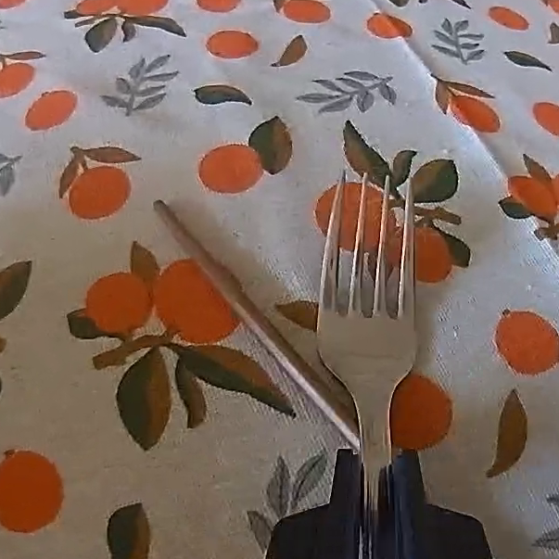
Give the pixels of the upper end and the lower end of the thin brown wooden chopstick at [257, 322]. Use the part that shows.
[155, 200] and [364, 441]
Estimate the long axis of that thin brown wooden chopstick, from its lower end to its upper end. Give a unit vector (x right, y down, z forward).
(-0.62, -0.67, 0.41)
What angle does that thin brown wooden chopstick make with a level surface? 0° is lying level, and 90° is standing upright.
0°.
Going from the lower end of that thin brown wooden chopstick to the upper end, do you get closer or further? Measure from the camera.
Further.
